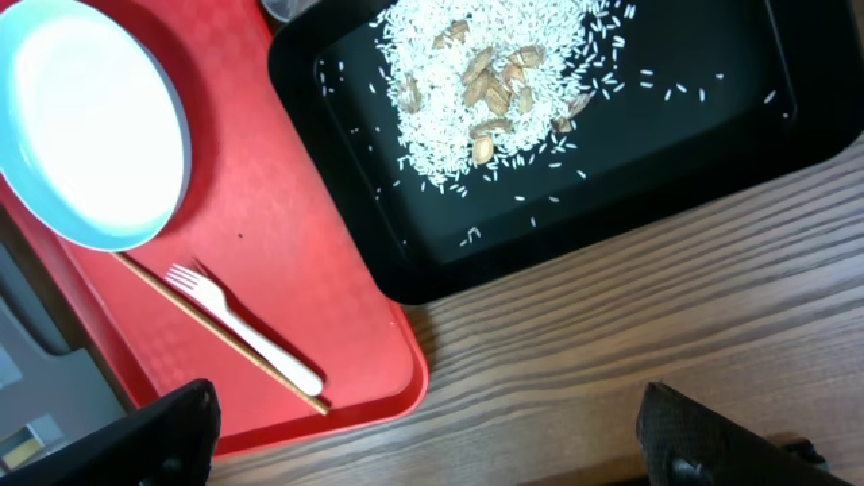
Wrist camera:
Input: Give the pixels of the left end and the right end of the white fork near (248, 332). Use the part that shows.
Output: (172, 265) and (319, 394)
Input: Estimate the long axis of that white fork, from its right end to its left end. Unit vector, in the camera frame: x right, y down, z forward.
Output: (-0.75, -0.66, -0.02)
